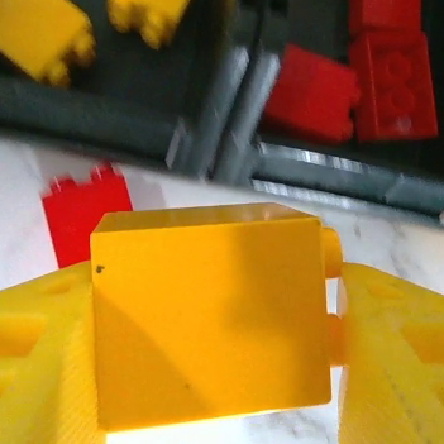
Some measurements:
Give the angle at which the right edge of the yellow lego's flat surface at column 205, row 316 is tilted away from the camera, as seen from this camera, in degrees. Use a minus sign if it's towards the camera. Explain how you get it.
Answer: Normal (right, down, forward): (0.10, 0.14, -0.99)
Result: 4
